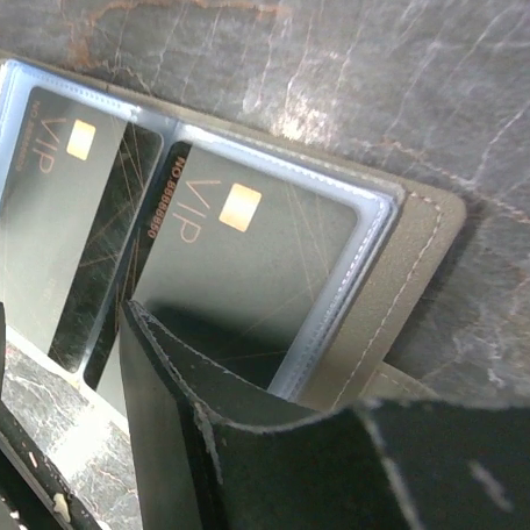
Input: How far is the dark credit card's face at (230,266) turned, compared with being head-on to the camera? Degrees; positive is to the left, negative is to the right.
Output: 18
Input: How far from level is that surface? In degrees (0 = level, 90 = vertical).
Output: 3°.
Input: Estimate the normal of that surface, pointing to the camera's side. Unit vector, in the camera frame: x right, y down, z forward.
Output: (-0.24, 0.10, -0.97)
